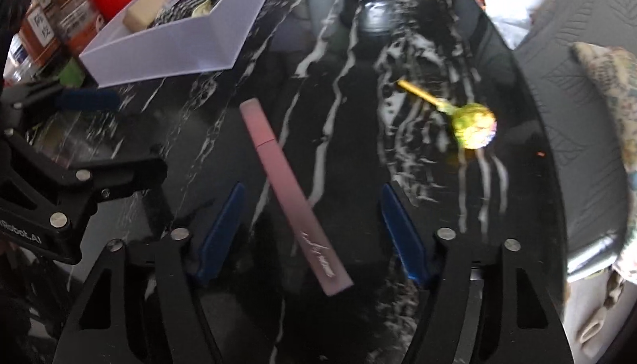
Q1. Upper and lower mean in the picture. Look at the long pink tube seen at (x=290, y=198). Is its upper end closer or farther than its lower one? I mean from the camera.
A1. Farther

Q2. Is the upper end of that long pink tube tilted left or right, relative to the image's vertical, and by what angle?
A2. 27° left

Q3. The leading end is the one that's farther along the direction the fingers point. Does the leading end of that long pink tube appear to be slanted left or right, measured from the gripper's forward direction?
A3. Left

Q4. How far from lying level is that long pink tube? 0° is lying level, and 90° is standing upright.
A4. 2°

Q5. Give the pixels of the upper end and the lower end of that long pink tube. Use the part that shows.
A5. (x=244, y=101) and (x=342, y=291)

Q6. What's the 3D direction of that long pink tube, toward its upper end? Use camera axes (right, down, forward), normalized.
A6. x=-0.47, y=-0.81, z=0.34

